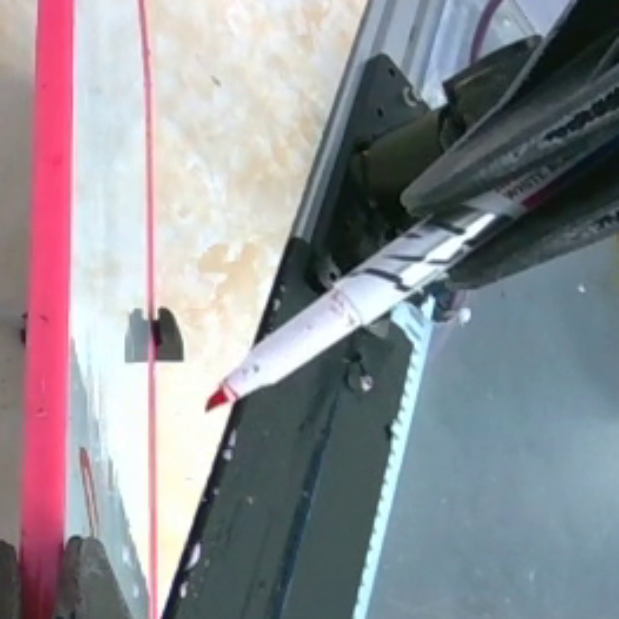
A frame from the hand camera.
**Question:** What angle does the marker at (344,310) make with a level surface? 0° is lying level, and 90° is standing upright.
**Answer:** 54°

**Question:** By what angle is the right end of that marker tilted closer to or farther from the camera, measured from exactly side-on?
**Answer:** 1° closer to the camera

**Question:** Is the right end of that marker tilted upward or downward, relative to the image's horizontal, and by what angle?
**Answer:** 34° upward

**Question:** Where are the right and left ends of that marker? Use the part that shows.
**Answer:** (494,207) and (206,405)

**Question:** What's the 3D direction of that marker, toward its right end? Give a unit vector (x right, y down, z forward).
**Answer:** [0.82, -0.57, -0.03]

